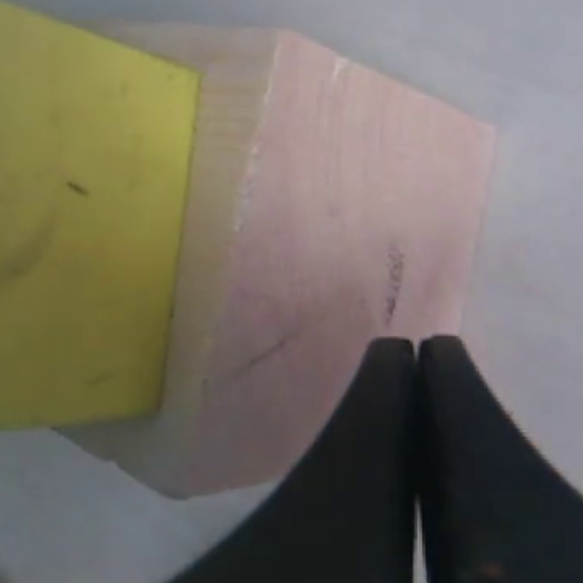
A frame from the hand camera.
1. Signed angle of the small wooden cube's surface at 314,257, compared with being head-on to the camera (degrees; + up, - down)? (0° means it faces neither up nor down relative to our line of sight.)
-10
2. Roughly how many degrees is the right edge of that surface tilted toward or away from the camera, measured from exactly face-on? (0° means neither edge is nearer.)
48° away from the camera
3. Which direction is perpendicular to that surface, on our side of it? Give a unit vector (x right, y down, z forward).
[0.72, 0.14, -0.68]
